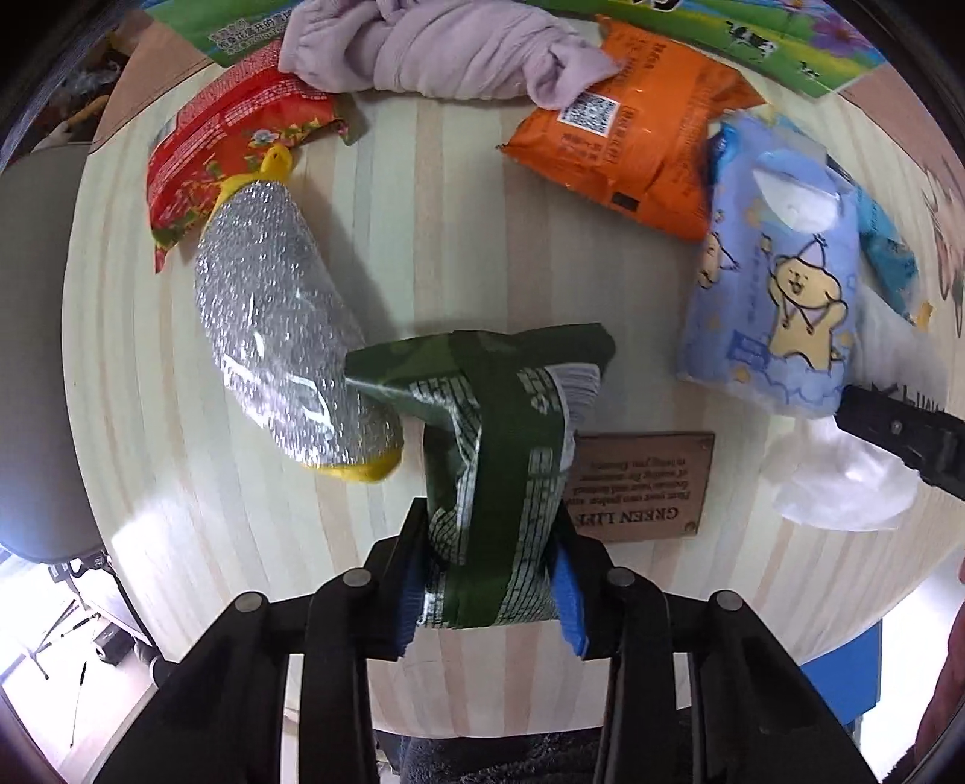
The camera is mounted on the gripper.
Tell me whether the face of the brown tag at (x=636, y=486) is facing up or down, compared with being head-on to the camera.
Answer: down
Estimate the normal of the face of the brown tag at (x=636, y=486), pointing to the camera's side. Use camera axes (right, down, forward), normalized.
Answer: (-0.03, 0.17, -0.98)
